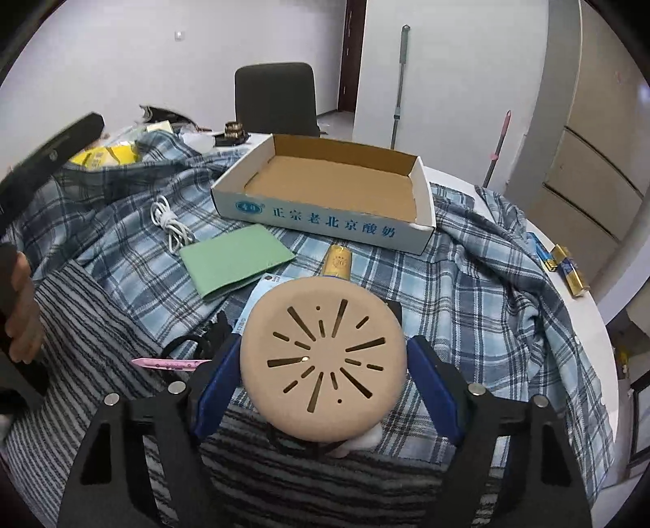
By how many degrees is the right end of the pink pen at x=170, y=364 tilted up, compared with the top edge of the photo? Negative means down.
-2

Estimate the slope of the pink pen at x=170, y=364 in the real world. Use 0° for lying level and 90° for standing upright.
27 degrees

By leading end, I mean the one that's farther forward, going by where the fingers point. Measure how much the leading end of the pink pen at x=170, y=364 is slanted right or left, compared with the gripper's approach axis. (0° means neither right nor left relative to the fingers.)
55 degrees right

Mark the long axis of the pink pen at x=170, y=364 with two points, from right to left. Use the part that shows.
x=209, y=364 and x=131, y=362

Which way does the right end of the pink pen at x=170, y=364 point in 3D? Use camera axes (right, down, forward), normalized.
(0.79, 0.12, 0.60)

